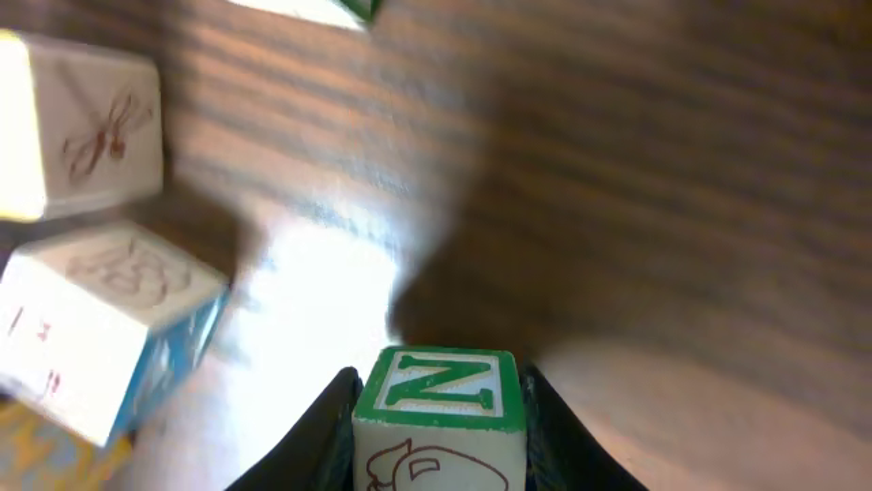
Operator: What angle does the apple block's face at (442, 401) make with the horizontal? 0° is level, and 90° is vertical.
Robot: 89 degrees
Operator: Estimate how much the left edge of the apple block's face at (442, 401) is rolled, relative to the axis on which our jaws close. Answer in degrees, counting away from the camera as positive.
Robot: -1
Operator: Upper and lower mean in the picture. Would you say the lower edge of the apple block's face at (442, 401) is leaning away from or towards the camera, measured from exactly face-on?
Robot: Towards the camera
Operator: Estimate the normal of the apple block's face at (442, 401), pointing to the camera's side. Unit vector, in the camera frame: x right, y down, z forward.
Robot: [0.03, -0.96, -0.28]
